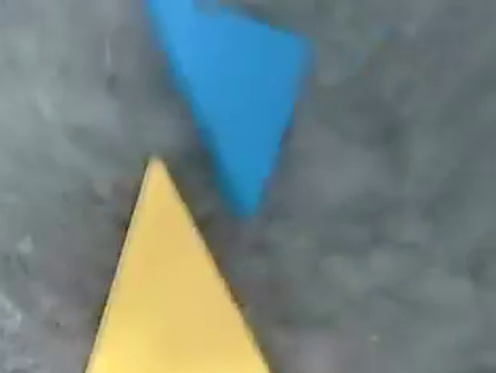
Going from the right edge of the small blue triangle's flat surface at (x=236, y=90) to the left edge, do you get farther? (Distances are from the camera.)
No

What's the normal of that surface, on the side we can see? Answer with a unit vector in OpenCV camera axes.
x=0.24, y=0.02, z=-0.97

